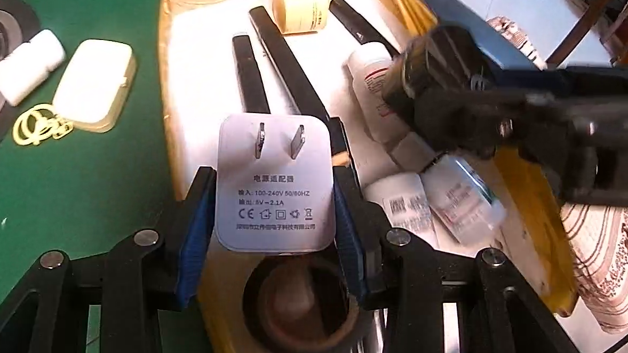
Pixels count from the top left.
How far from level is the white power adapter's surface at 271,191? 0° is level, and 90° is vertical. 10 degrees.
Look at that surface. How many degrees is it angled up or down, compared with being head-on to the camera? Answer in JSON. {"direction": "up", "degrees": 7}
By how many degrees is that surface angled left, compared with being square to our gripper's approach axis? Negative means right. -2
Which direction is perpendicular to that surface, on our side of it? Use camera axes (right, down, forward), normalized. x=0.16, y=-0.17, z=-0.97
